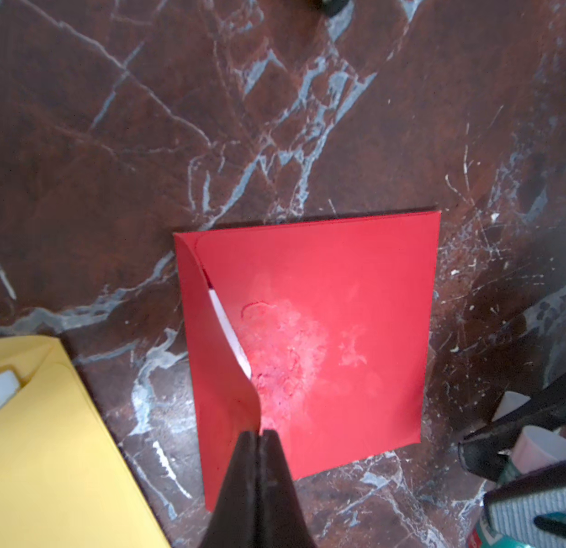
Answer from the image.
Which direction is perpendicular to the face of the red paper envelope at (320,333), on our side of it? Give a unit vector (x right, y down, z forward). x=0.34, y=0.21, z=-0.92
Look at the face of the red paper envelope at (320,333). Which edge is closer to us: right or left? the left edge
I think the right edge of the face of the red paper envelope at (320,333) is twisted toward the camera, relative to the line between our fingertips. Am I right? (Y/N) N
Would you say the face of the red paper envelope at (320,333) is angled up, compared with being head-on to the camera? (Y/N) N
